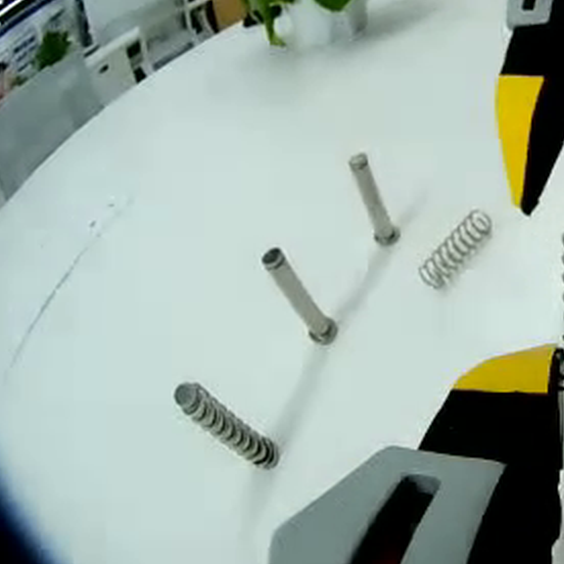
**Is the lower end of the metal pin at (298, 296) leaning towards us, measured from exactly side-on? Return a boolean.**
false

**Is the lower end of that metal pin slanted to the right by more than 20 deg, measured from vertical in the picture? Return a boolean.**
true

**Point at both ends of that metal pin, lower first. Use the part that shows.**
(331, 340) and (267, 250)

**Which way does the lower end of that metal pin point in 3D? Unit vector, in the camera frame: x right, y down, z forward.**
x=0.45, y=0.63, z=0.63

